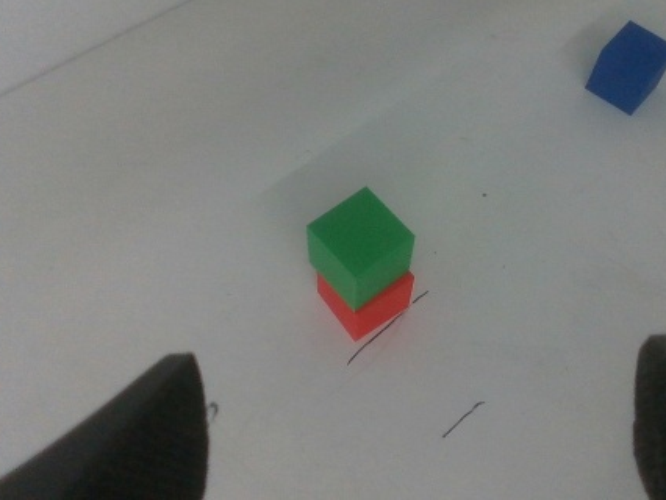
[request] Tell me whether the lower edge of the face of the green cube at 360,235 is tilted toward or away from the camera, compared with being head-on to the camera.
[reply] Toward the camera
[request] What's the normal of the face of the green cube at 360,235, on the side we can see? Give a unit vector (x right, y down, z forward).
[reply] x=0.00, y=-0.35, z=-0.94
